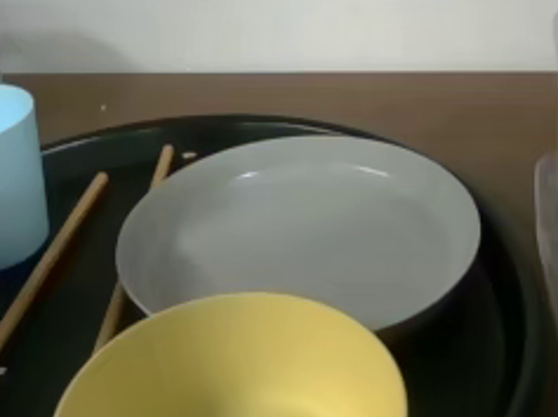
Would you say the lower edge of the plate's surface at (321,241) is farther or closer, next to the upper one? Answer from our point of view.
Closer.
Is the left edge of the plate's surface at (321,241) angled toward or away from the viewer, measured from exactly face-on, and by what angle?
5° away from the viewer.
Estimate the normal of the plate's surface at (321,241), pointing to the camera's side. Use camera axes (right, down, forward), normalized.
x=-0.08, y=-0.83, z=-0.55
